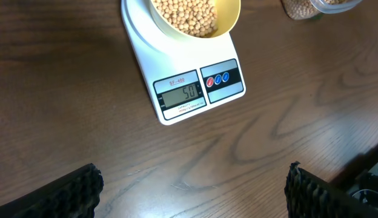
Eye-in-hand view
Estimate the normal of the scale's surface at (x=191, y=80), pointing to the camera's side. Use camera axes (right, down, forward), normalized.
x=0.38, y=-0.01, z=-0.92
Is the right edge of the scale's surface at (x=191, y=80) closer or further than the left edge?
Further.
